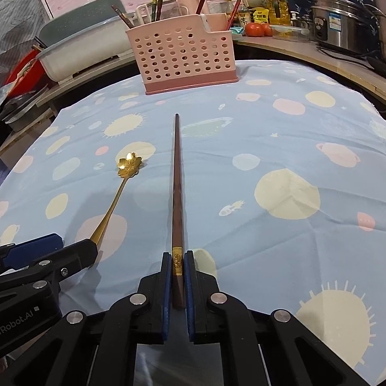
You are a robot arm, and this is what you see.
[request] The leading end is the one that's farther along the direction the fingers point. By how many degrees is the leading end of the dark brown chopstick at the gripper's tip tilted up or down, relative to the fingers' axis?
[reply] 33 degrees up
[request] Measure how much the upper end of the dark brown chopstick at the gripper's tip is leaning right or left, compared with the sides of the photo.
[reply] 0 degrees
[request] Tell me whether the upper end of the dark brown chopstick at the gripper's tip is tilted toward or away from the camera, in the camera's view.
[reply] away from the camera
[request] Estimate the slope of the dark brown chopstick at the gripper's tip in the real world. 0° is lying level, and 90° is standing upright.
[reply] 3 degrees
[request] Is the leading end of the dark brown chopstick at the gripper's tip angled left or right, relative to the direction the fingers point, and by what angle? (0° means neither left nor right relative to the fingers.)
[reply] 1 degree left
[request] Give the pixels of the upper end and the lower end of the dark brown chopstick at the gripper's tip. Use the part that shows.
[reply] (177,114) and (178,308)
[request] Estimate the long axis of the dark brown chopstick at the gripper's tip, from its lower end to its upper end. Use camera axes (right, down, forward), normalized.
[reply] x=-0.06, y=-0.68, z=0.73
